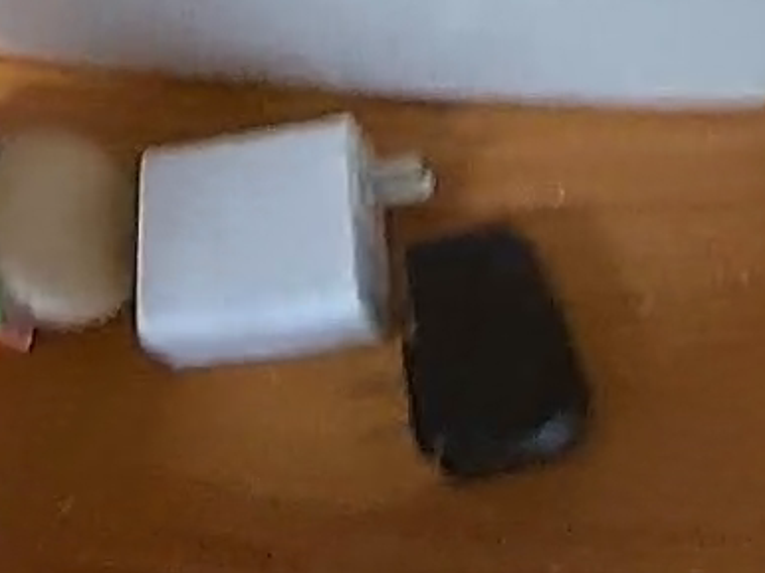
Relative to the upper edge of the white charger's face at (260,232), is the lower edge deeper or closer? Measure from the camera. closer
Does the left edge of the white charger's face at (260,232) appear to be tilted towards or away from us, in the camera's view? away
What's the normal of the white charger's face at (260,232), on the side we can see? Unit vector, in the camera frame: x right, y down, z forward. x=-0.27, y=-0.30, z=-0.92
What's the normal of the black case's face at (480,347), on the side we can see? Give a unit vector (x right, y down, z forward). x=-0.15, y=-0.37, z=-0.92
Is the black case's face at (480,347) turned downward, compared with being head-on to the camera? no
